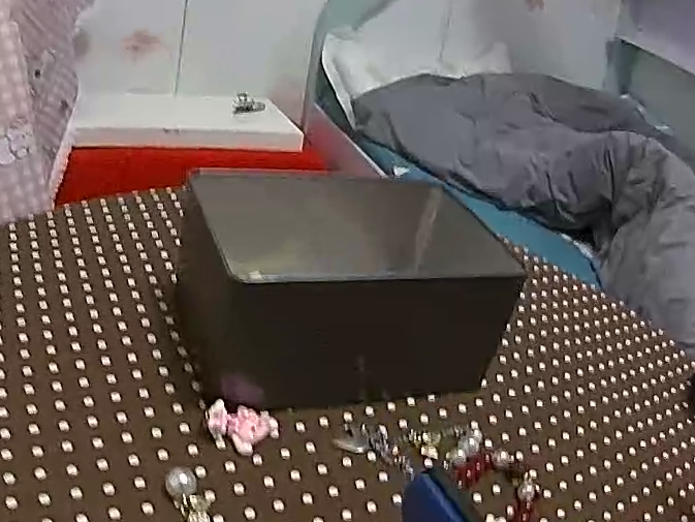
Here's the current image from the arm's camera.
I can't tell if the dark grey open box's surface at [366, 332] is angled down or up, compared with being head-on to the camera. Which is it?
down

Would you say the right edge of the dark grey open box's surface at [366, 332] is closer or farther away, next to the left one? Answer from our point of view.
farther away

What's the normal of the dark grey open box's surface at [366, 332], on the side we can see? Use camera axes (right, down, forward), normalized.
[0.38, 0.52, -0.76]

